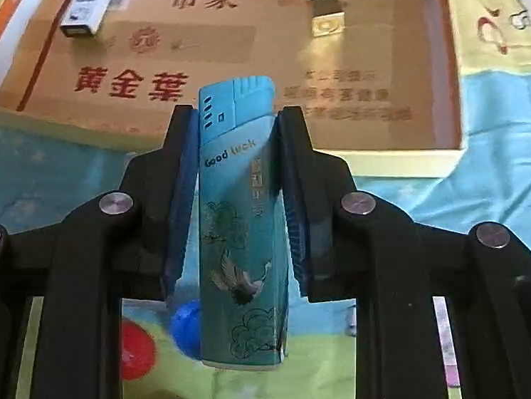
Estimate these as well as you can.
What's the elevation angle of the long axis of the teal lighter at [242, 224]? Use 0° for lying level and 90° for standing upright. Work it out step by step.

Ends: upper [235, 77]; lower [249, 368]
Axis, lower to upper (right, down, forward): (-0.06, -1.00, 0.04)
Up: (-0.15, -0.29, -0.94)
Result: 15 deg

